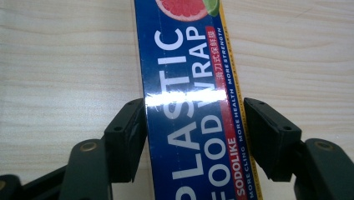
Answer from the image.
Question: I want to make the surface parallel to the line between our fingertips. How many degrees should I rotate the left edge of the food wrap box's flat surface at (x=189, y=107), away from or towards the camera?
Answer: Turn it 6 deg away from the camera

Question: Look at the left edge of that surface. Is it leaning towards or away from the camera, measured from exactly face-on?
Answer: Towards

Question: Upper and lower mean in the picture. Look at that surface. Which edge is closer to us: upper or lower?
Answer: Lower

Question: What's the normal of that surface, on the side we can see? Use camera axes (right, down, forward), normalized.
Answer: x=0.10, y=-0.22, z=-0.97

